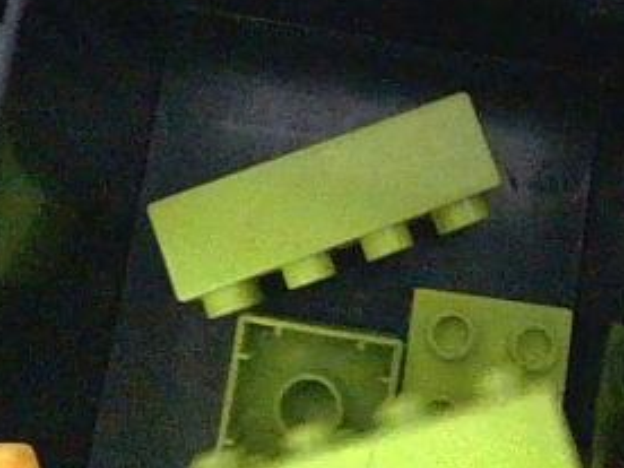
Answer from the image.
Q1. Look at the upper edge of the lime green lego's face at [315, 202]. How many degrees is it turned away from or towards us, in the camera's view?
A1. Away by 3°

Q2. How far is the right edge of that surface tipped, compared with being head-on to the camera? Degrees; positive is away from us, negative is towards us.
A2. -3

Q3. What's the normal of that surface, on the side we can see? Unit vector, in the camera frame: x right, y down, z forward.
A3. [-0.05, -0.02, -1.00]

